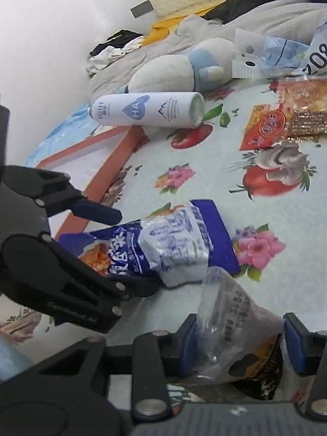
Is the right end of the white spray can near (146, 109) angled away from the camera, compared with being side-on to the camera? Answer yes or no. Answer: No.
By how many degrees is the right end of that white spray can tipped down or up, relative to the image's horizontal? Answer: 0 degrees.
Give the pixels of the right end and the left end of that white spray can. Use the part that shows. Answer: (204, 111) and (89, 111)
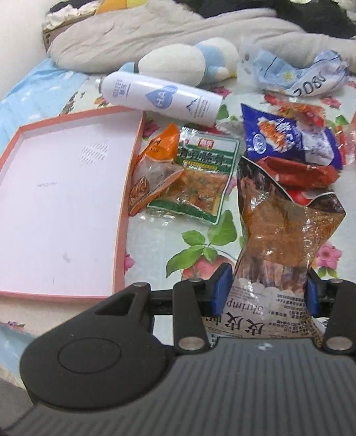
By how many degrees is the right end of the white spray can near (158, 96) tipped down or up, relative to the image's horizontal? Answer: 15 degrees down.
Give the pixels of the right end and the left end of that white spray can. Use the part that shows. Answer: (217, 114) and (98, 82)
